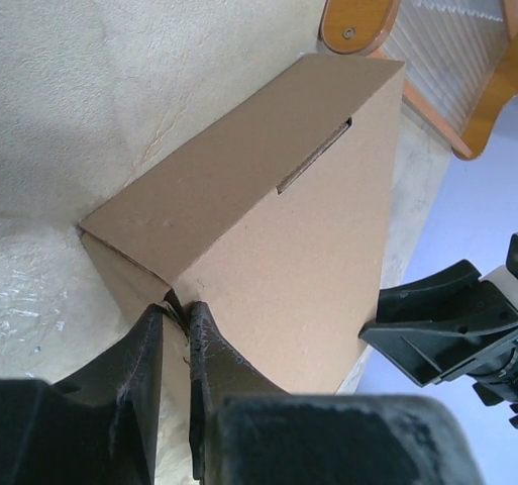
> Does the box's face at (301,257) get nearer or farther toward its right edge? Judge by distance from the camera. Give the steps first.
Normal (right, down, forward): [0.79, 0.34, -0.51]
Result: farther
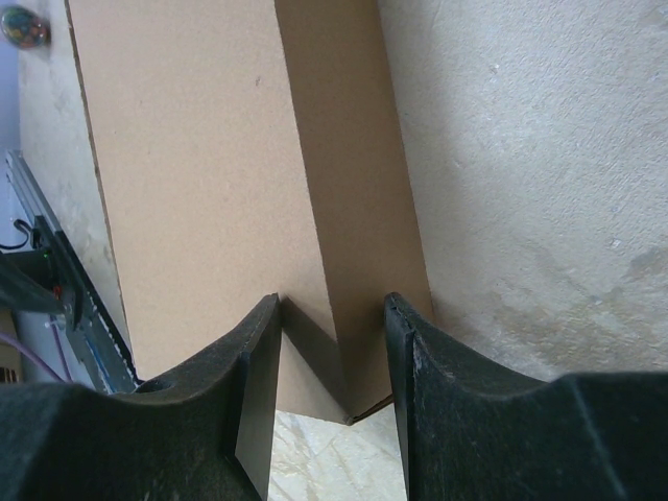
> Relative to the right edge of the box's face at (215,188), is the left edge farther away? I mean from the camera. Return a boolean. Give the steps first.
Normal (right, down, forward): [-0.68, 0.13, -0.72]
Result: true
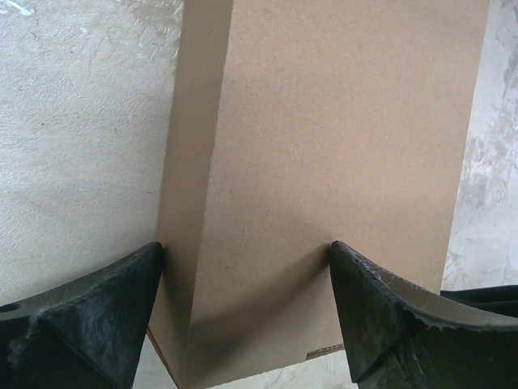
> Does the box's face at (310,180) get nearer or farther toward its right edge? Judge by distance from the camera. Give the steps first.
Normal (right, down, forward): [0.51, 0.13, -0.85]
Result: farther
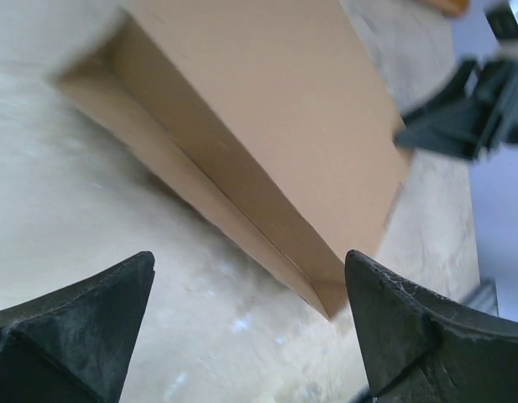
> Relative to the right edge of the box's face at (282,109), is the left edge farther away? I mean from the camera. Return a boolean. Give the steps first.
Normal (right, down, forward): [0.62, -0.07, -0.78]
Result: false
